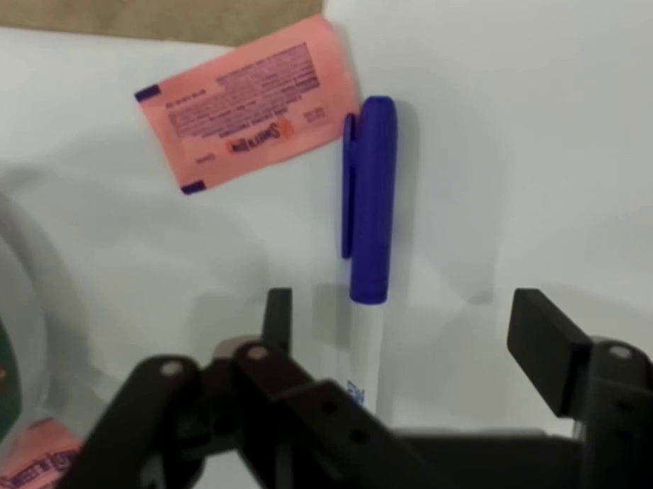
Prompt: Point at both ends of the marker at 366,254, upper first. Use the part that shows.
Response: 369,96 and 363,411

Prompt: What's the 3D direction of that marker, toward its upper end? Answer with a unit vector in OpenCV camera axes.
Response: [-0.01, -0.94, -0.33]

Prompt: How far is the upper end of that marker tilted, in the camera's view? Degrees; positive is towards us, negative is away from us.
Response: 22

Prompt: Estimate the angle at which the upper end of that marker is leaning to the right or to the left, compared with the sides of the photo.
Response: Right by 1°.

